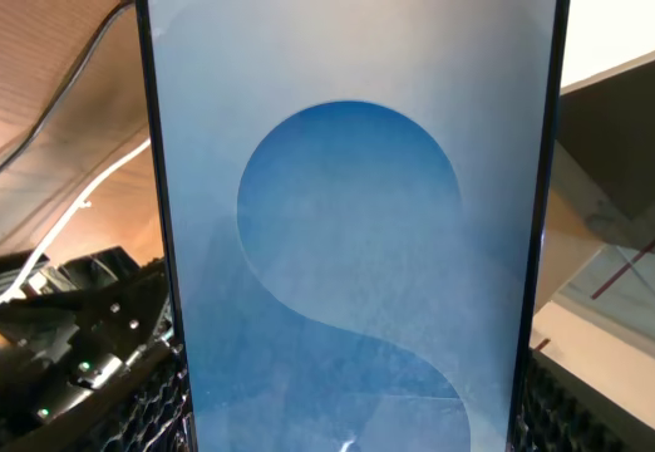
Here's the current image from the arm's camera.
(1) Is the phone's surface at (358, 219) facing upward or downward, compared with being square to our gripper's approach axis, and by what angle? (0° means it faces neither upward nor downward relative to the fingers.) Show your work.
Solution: Normal (right, down, forward): (-0.06, 0.23, -0.97)
Fingers: (0.06, -0.44, 0.90)
Result: Up by 13°
